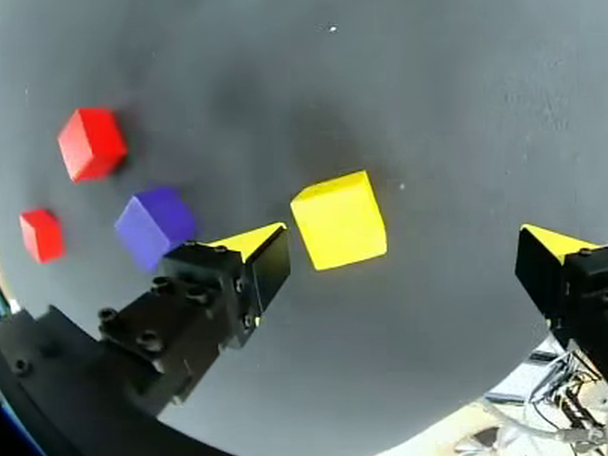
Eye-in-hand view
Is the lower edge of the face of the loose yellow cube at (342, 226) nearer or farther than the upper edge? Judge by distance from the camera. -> Farther
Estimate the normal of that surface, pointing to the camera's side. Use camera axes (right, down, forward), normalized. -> [-0.20, 0.32, -0.92]
